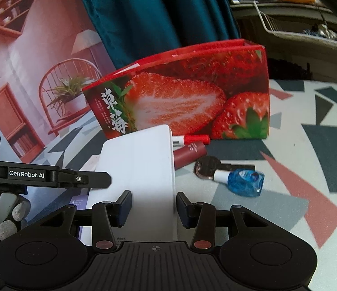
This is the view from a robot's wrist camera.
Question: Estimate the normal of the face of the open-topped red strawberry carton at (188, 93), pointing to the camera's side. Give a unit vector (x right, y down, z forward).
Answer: (-0.33, 0.61, -0.72)

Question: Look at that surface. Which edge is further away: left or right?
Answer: Left

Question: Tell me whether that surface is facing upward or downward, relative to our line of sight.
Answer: Down

